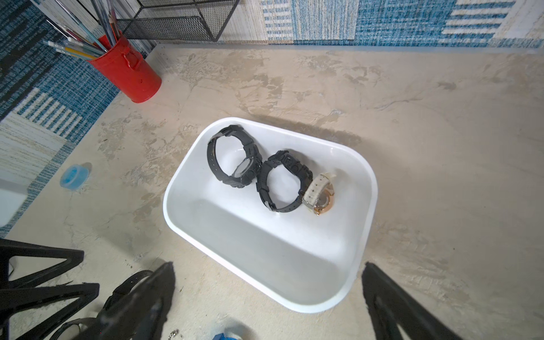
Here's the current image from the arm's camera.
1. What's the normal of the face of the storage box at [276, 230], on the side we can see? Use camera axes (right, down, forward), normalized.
[-0.24, -0.43, -0.87]
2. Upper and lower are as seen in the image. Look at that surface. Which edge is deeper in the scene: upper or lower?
the upper edge
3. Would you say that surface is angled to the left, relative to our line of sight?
yep
